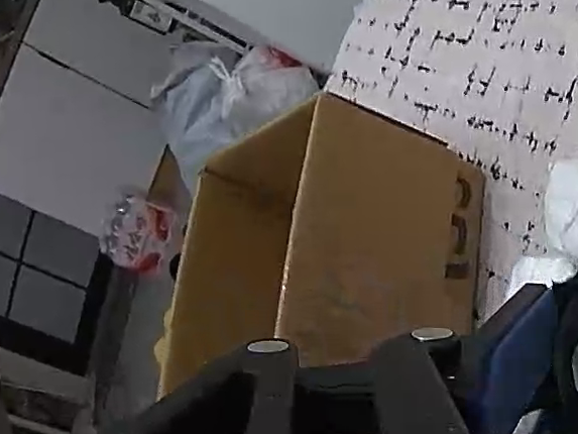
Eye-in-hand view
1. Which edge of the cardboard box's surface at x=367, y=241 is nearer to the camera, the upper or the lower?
Lower.
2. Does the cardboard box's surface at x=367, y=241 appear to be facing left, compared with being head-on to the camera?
No.
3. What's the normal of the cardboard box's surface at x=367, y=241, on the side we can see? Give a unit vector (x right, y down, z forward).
(0.37, -0.19, -0.91)
